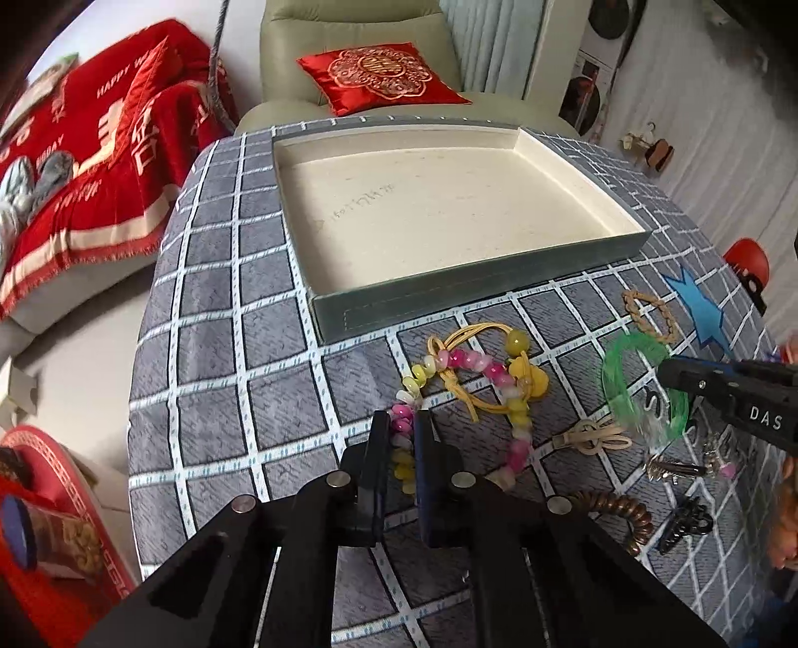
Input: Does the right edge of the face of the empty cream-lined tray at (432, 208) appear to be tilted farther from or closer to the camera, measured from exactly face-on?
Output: farther
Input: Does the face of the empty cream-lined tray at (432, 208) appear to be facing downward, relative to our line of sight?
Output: no
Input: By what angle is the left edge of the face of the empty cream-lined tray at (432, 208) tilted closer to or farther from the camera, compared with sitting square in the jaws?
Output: closer by 5°
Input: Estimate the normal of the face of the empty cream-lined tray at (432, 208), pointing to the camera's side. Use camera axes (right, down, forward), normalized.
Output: x=0.09, y=-0.57, z=-0.82
